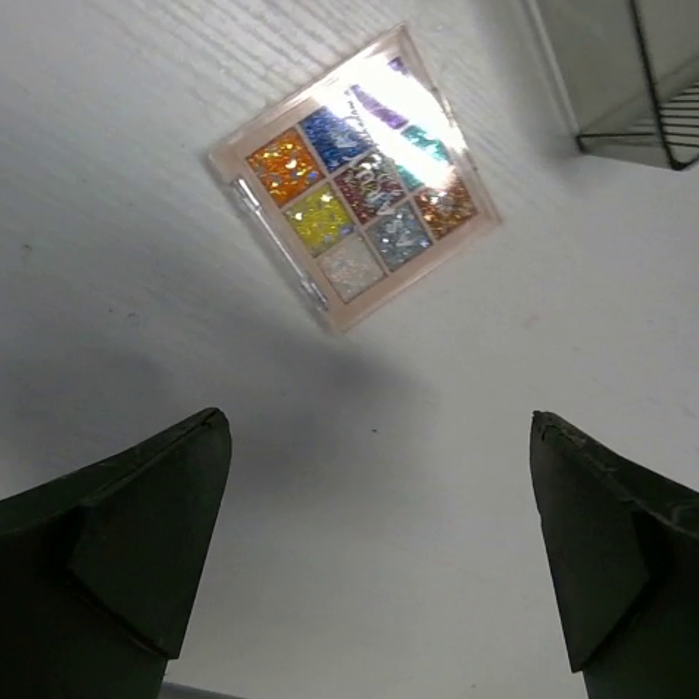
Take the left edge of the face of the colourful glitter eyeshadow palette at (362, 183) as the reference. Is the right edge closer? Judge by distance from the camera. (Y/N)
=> N
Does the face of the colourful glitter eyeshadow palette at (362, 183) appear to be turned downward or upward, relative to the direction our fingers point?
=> Upward.
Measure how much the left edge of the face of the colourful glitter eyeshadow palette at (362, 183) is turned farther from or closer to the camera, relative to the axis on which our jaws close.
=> Closer to the camera by 18 degrees.
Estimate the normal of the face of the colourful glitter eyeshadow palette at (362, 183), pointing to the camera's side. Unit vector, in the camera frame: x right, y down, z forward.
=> x=0.22, y=0.31, z=-0.92
